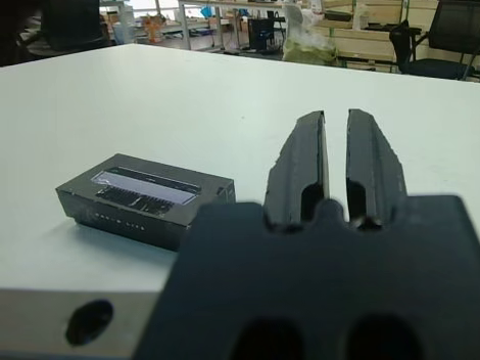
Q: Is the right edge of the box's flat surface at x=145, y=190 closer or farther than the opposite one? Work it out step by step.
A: Normal (right, down, forward): x=-0.16, y=-0.76, z=-0.63
Result: Closer
